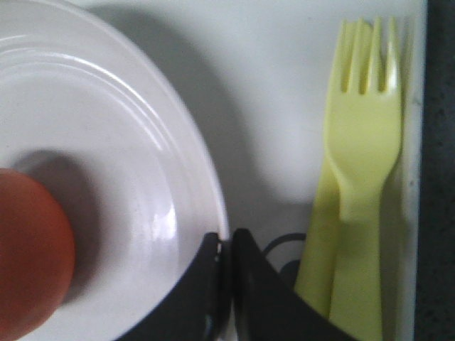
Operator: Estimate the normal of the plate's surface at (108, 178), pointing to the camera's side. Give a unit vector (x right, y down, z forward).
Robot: [-0.26, 0.12, -0.96]
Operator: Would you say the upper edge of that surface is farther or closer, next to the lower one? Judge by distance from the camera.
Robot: closer
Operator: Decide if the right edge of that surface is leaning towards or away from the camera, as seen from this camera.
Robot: towards
